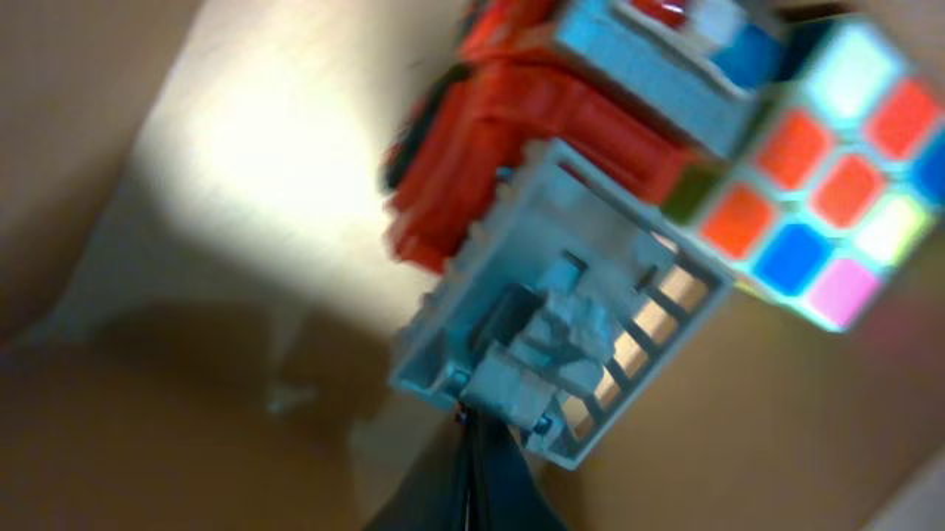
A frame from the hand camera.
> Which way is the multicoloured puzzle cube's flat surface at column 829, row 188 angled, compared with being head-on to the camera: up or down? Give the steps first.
Normal (right, down, forward): [0.15, 0.29, -0.95]
Result: Down.
